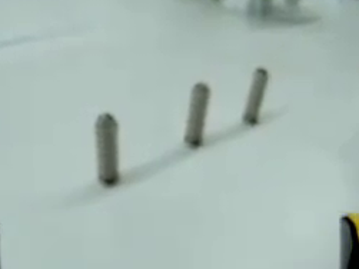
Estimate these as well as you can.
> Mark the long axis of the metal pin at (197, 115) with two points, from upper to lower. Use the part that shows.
(201, 83) and (192, 146)
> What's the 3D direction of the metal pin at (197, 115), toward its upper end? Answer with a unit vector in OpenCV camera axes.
[0.09, -0.80, -0.59]
